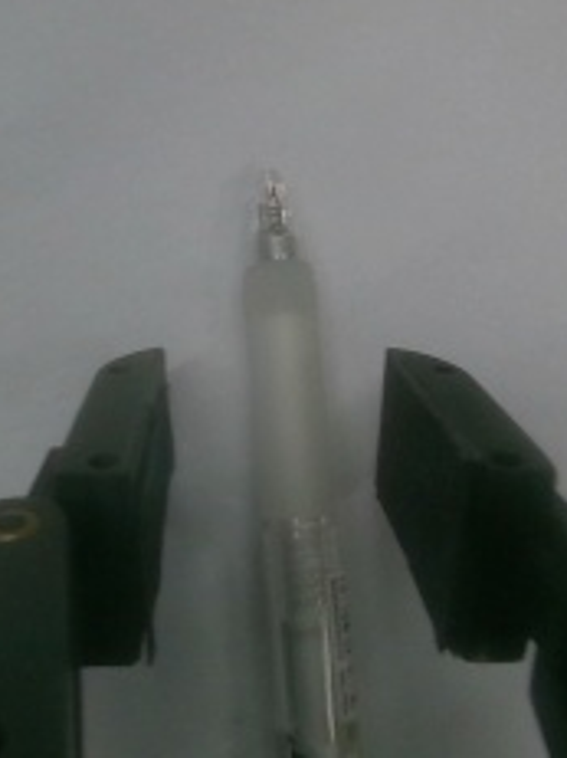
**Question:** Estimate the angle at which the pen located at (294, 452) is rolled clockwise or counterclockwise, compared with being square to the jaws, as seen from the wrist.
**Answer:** counterclockwise by 4 degrees

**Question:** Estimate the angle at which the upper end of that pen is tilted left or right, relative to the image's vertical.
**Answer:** left by 5 degrees

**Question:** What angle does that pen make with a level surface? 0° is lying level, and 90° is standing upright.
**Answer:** 4 degrees

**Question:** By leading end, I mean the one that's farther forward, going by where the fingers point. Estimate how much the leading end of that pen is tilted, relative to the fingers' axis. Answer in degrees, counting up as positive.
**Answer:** 61

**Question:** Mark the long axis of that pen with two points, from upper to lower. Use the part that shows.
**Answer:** (269, 175) and (320, 757)

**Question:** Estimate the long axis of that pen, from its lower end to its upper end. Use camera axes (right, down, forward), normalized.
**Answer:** x=-0.08, y=-0.98, z=0.17

